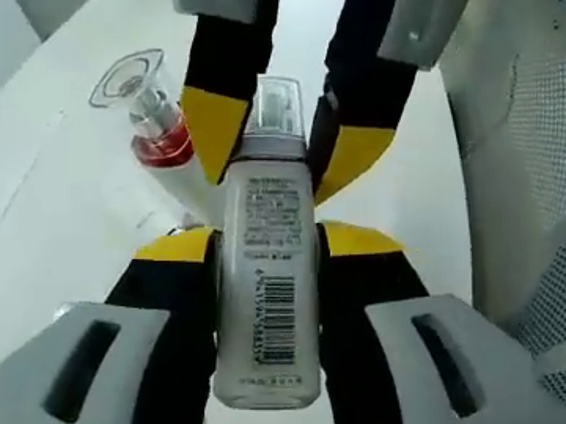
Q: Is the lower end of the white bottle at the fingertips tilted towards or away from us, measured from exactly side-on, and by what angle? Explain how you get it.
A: Ends: lower 265,409; upper 272,77
Axis, upper to lower (right, down, forward): (0.01, 0.88, -0.47)
Result: Towards by 30 degrees
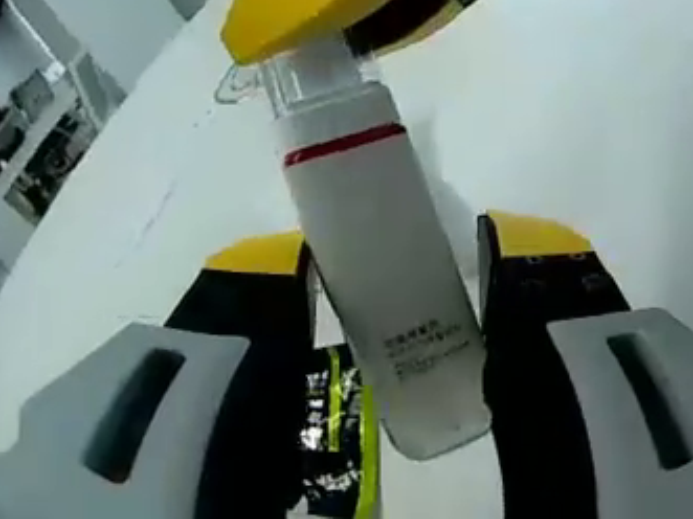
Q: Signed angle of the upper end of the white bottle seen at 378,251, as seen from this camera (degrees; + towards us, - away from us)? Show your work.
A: Ends: upper 307,45; lower 461,446
Axis, lower to upper (right, down, forward): (-0.32, -0.94, -0.07)
Result: 5
